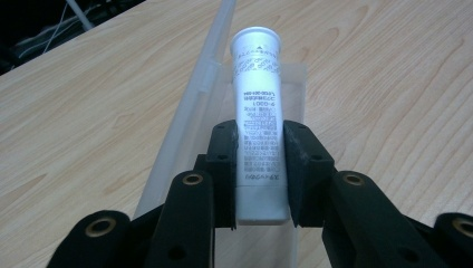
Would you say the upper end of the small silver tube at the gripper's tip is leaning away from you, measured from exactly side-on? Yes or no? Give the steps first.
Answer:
Ends: upper (253, 27); lower (265, 224)
Axis, lower to upper (right, down, forward): (-0.02, -0.94, 0.35)
Result: Yes.
